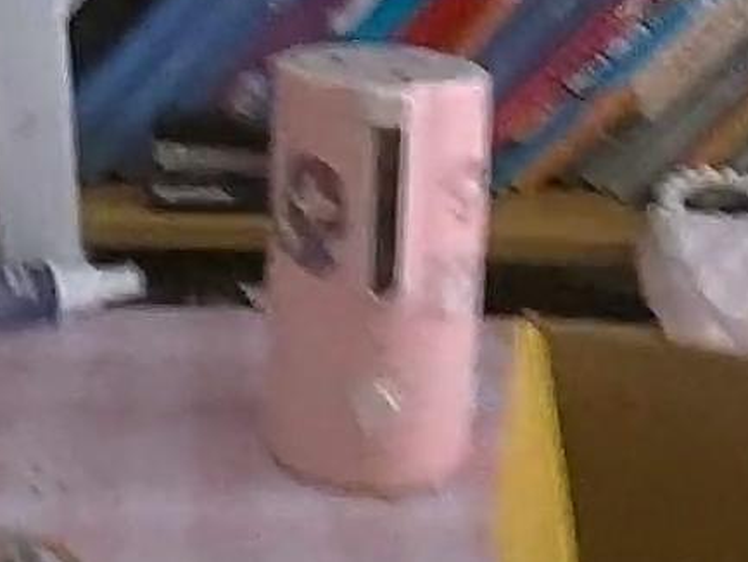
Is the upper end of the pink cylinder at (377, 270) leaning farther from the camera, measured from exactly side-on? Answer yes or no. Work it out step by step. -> Ends: upper (378, 47); lower (370, 494)
Axis, lower to upper (right, down, forward): [0.03, -0.94, -0.34]
Result: No
